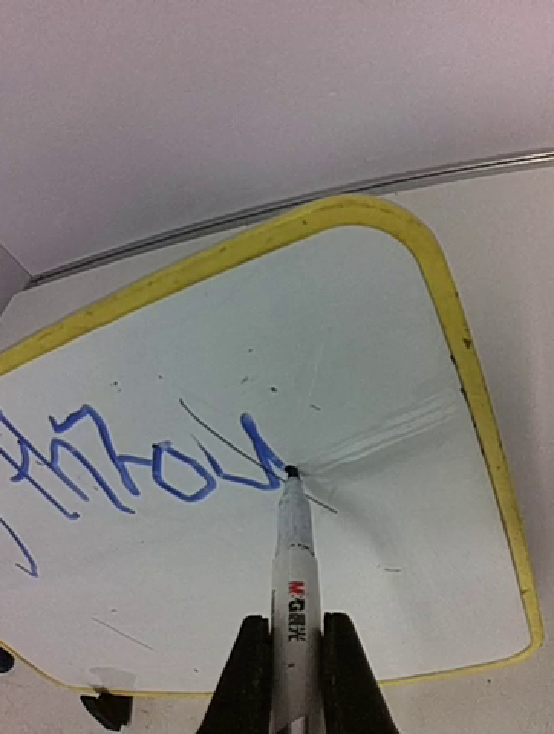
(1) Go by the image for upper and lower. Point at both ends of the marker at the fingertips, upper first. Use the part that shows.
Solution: [294, 467] and [298, 733]
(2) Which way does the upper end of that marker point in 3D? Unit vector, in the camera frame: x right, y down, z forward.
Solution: x=0.02, y=-0.31, z=0.95
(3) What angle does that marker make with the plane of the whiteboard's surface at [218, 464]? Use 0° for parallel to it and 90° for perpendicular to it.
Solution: 73°.
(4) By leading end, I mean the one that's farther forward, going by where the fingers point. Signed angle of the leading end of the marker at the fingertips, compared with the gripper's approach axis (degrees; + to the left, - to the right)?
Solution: 1
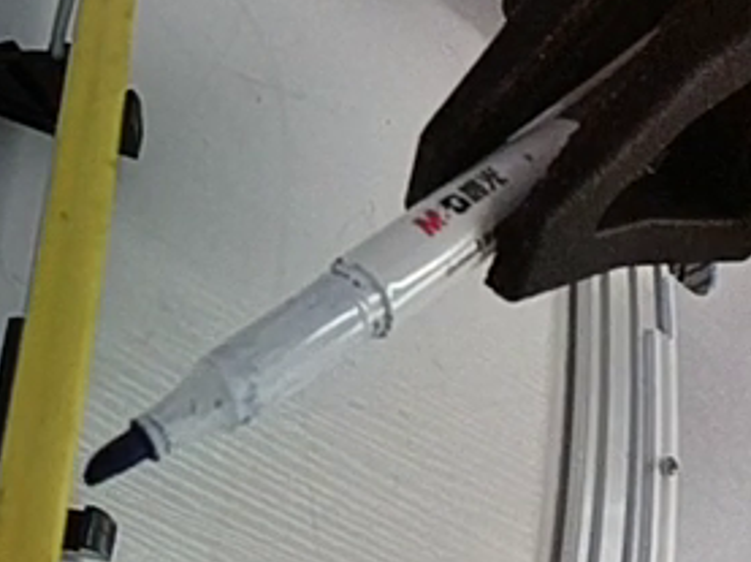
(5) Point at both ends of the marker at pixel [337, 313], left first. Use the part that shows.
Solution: [88, 484] and [573, 123]
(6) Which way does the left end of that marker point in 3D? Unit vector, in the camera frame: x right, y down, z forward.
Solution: x=-0.69, y=0.51, z=-0.51
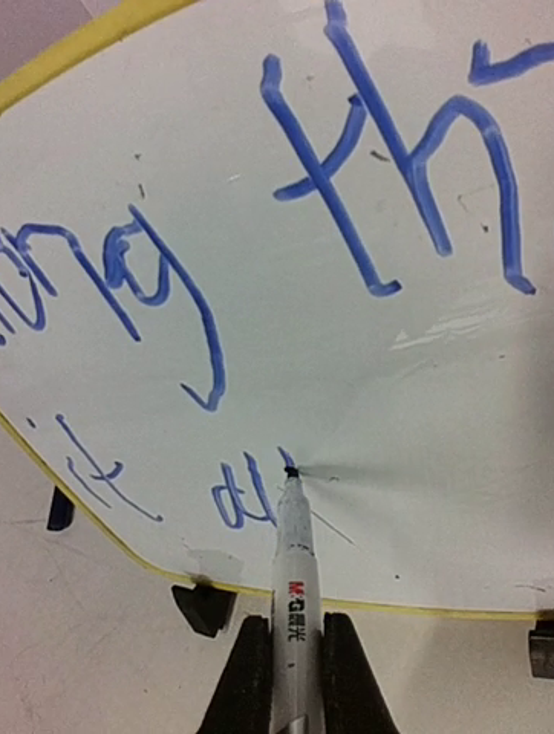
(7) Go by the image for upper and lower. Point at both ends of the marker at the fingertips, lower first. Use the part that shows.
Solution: [299, 733] and [292, 467]
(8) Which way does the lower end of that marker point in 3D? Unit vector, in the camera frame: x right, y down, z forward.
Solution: x=-0.01, y=0.42, z=-0.91
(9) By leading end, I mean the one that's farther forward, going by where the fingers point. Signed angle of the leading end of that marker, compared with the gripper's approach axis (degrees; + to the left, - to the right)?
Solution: 1
